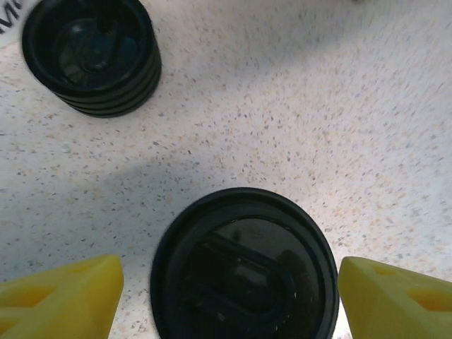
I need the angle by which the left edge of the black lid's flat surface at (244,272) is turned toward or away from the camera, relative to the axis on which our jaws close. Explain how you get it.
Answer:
Normal (right, down, forward): (0.10, -0.29, -0.95)
Line between the fingertips: (1.00, 0.00, -0.02)
Result: 7° toward
